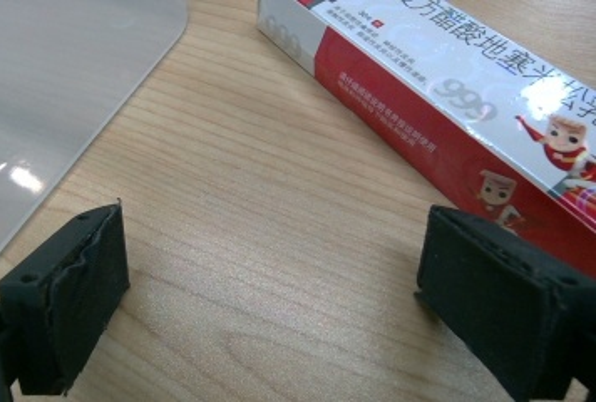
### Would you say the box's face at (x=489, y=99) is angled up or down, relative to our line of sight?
Up

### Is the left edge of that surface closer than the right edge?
Yes

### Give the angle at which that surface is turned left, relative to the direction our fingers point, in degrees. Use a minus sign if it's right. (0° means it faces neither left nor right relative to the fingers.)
4

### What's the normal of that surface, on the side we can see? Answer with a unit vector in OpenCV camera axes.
x=0.10, y=-0.47, z=-0.88

